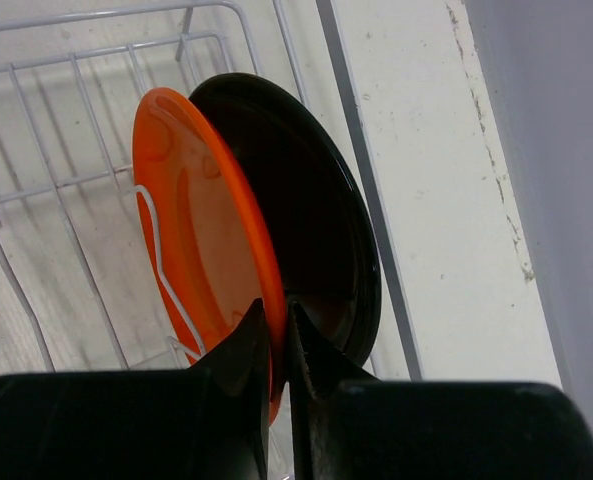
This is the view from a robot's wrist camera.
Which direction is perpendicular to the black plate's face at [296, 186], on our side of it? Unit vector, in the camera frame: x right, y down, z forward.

[-0.68, 0.30, -0.67]

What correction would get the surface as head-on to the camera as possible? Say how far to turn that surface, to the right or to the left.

turn it 44 deg to the right

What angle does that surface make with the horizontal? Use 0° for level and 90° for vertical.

68 deg

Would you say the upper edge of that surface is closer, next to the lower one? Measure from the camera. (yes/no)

yes

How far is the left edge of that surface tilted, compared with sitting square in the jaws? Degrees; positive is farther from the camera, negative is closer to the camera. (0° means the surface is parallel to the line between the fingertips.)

45

